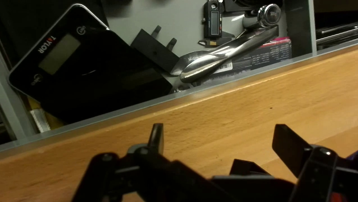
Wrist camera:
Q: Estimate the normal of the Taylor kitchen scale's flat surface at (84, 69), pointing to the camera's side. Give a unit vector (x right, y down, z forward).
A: [0.30, 0.19, -0.93]
